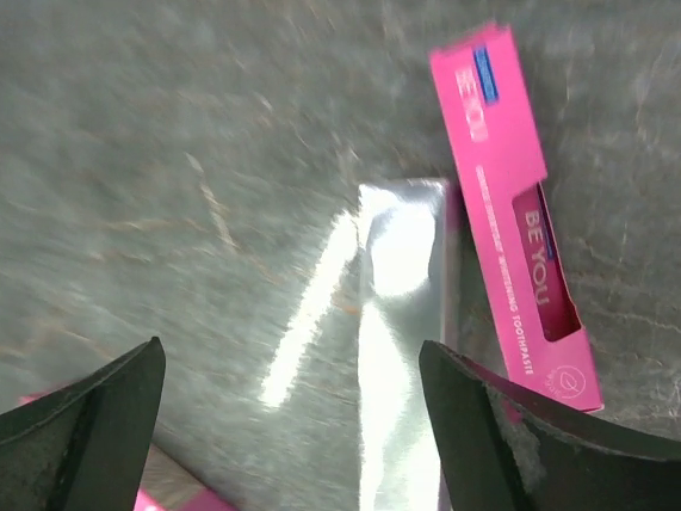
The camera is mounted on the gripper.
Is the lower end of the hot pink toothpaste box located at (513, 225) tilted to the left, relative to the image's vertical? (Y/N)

N

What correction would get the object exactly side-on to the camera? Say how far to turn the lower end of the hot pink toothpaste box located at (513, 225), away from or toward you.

Turn it toward me by 2 deg

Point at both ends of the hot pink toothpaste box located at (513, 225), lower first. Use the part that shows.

(556, 414) and (467, 34)

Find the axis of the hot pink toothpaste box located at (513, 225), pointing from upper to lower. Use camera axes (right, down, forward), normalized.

(0.25, 0.97, 0.00)

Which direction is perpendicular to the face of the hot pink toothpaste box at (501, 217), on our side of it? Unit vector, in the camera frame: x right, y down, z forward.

(-0.25, 0.04, -0.97)

